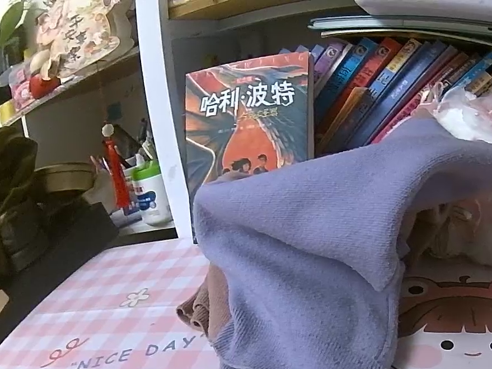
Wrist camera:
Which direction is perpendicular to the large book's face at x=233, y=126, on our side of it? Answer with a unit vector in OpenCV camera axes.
x=-0.57, y=0.08, z=-0.82
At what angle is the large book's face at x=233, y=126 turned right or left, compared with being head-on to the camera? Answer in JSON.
{"direction": "left", "degrees": 37}
